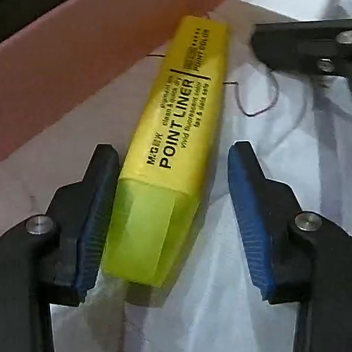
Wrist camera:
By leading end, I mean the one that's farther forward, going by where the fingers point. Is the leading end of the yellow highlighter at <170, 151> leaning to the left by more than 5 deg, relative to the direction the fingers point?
no
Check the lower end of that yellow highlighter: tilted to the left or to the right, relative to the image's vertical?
left
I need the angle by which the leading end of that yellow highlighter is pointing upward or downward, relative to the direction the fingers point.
35 deg up
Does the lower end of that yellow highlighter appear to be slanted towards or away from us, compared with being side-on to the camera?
towards
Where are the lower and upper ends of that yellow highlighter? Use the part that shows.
<133, 281> and <206, 18>
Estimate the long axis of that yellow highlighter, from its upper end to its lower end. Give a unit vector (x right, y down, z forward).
x=-0.23, y=0.90, z=-0.36
